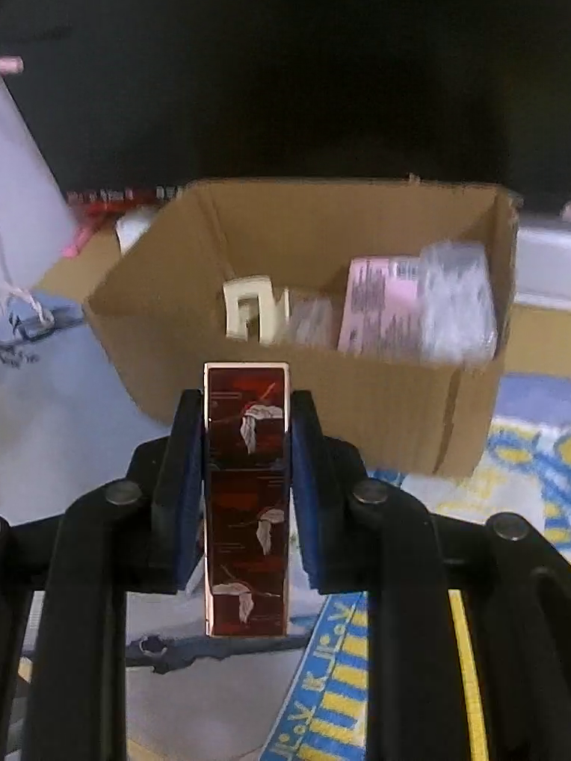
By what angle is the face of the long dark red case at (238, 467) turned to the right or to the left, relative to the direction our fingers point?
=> 3° left
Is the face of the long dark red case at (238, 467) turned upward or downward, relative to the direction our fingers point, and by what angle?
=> 36° up
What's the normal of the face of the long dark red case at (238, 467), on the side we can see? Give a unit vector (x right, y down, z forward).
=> [0.05, -0.17, -0.98]
